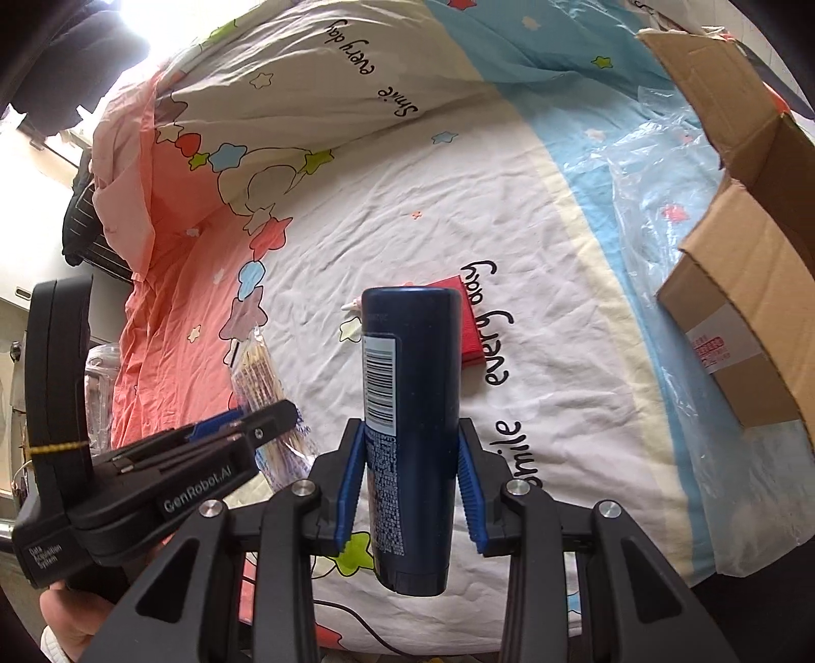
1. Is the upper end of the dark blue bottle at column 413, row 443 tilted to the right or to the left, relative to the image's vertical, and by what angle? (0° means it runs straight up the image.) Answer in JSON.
{"direction": "none", "degrees": 0}
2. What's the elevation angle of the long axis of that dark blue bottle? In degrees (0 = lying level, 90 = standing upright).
16°
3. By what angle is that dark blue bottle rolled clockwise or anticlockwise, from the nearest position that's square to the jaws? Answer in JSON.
{"direction": "none", "degrees": 0}
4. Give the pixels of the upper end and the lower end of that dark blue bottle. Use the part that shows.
column 412, row 286 and column 412, row 597
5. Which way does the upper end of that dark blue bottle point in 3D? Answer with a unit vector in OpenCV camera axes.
[0.00, -1.00, 0.04]
